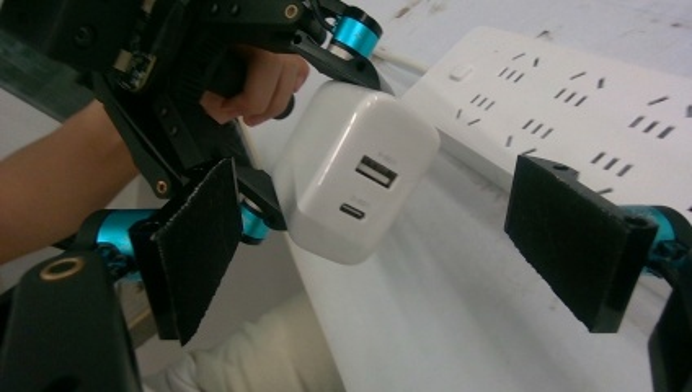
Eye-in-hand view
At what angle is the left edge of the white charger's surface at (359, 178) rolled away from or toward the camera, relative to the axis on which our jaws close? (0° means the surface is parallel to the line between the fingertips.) 2° away from the camera
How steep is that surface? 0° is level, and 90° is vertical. 56°
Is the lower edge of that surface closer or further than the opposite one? further
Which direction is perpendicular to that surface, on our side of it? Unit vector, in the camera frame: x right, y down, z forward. (-0.03, 0.26, -0.96)
